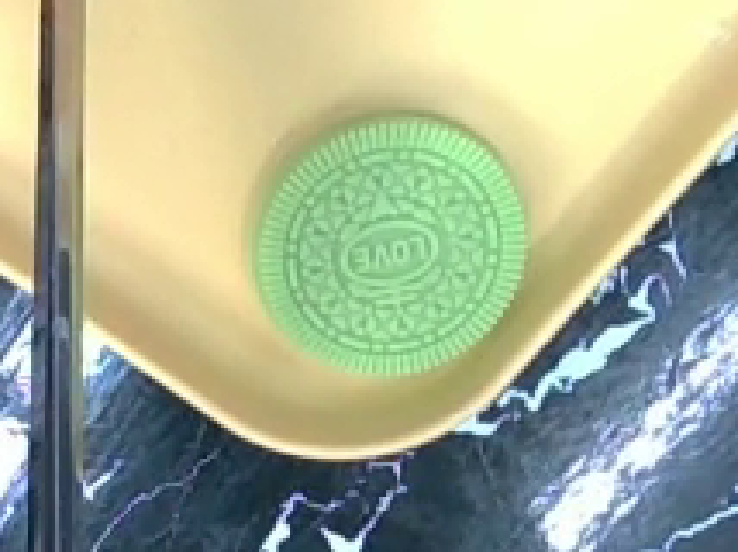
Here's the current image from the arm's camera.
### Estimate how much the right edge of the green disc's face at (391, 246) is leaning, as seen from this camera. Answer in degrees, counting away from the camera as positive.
5

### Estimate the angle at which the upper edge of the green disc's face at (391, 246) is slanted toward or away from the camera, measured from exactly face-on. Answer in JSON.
{"direction": "toward", "degrees": 10}

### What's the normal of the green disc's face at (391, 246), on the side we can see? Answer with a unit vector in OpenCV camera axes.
x=0.07, y=0.20, z=-0.98

